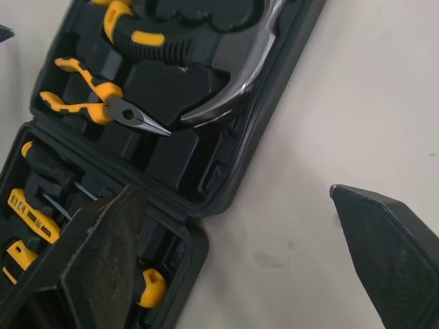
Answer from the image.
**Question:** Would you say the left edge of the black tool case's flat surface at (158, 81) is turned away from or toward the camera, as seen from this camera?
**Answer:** Away from the camera

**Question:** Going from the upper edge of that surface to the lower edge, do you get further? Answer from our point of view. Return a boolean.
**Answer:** False

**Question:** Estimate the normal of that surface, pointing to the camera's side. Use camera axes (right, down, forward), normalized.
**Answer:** (-0.40, -0.15, -0.90)

